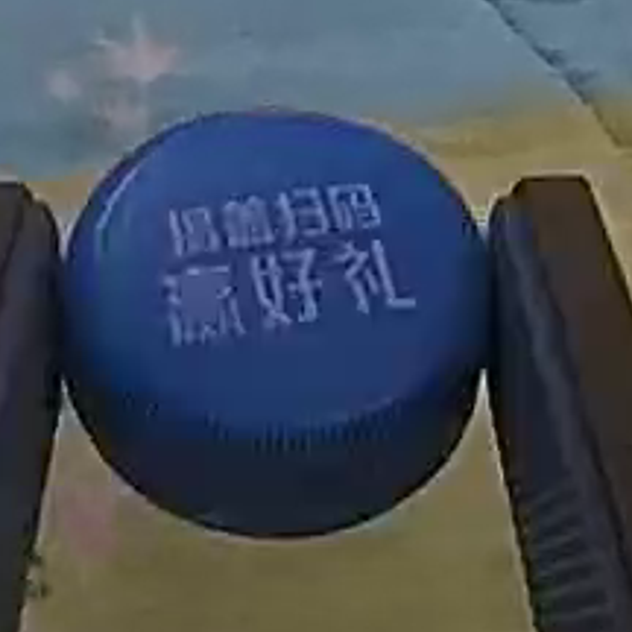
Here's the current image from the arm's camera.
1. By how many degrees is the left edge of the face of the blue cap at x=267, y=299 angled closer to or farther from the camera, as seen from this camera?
4 deg closer
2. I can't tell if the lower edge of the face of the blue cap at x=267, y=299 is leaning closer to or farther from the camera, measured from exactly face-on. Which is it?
Closer
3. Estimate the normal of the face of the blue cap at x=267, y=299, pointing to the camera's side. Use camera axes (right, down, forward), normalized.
(0.09, -0.45, -0.89)
